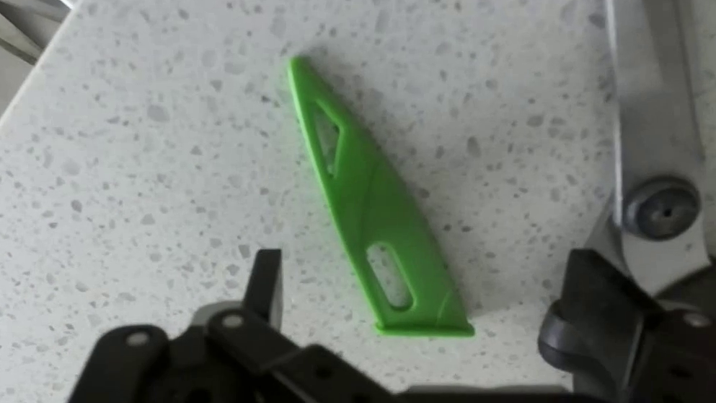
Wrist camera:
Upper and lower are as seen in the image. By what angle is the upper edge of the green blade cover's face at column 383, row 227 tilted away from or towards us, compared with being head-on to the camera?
24° towards us.
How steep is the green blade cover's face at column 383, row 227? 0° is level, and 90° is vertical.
10°.
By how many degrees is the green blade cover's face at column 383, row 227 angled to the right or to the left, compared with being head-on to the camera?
14° to the right.
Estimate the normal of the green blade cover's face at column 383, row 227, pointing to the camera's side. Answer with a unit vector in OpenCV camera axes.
x=0.18, y=0.36, z=-0.92
